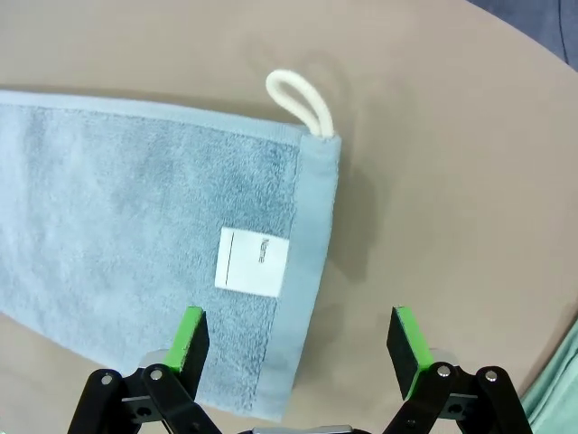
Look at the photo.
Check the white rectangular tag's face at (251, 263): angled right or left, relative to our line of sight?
Left
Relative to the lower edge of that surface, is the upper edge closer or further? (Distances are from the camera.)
Closer
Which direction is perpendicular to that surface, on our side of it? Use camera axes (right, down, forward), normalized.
x=-0.08, y=0.24, z=-0.97
